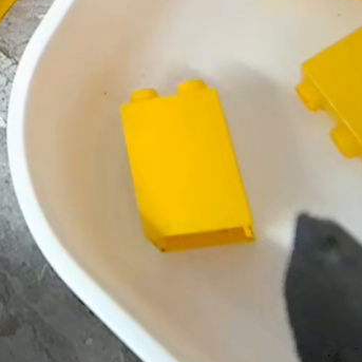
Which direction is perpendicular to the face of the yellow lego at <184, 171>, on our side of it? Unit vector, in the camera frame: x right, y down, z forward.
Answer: [-0.11, -0.19, -0.98]
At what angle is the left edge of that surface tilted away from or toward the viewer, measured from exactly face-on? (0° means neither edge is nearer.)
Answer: 6 degrees away
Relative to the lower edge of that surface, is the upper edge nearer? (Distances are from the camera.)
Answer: nope
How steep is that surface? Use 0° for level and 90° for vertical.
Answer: 2 degrees
